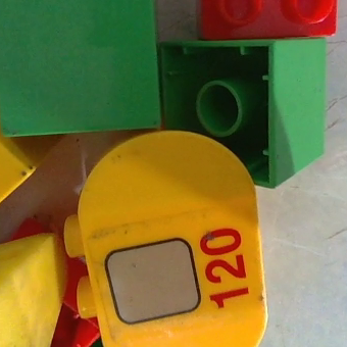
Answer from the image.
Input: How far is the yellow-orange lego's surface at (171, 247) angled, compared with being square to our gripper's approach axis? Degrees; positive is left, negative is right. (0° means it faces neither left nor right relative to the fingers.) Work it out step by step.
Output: Normal (right, down, forward): [0.02, 0.35, -0.94]
Fingers: [0.07, -0.59, 0.81]
Result: -6
